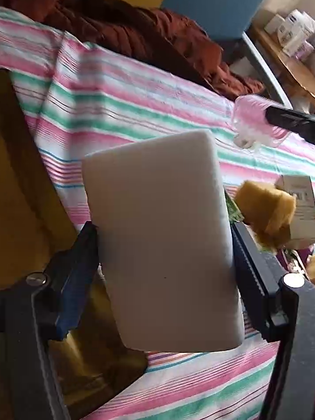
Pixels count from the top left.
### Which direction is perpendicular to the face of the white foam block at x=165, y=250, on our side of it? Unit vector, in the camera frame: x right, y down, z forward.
x=-0.28, y=0.13, z=-0.95

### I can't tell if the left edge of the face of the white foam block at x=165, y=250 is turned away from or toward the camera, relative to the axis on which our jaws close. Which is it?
Away.

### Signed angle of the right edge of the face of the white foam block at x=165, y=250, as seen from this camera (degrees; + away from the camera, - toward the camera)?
-15

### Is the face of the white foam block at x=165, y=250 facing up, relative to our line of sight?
No.

